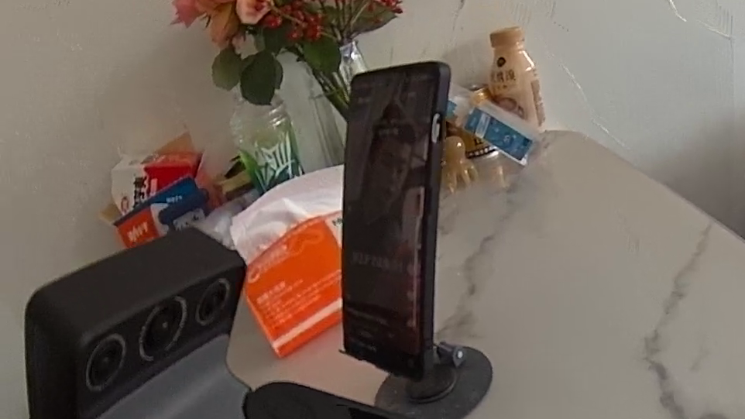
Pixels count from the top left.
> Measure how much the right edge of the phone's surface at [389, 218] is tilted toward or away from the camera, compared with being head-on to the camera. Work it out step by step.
Normal (right, down, forward): x=-0.80, y=0.07, z=-0.60
Result: 51° toward
